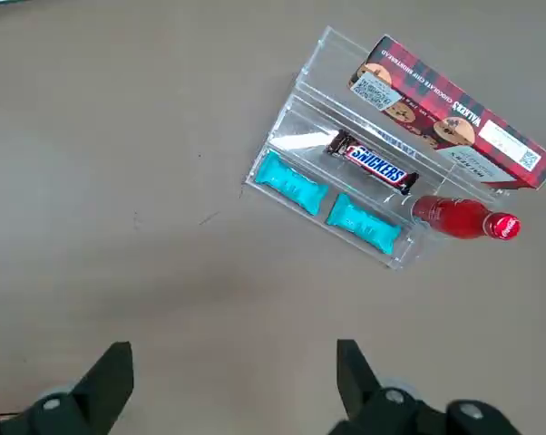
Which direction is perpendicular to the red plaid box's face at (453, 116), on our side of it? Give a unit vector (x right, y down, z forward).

(0.02, 0.07, -1.00)

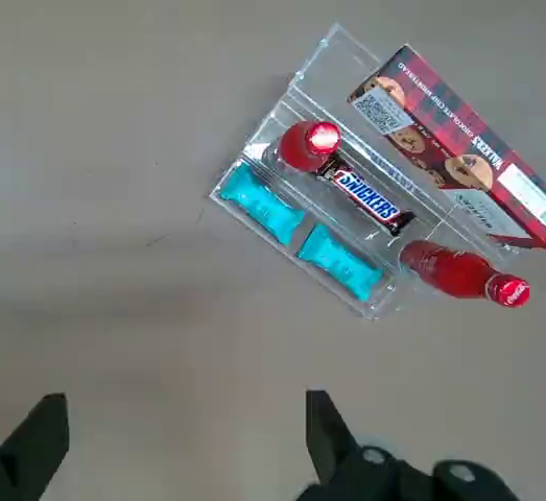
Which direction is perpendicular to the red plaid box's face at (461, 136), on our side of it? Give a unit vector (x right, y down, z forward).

(0.12, 0.12, -0.99)

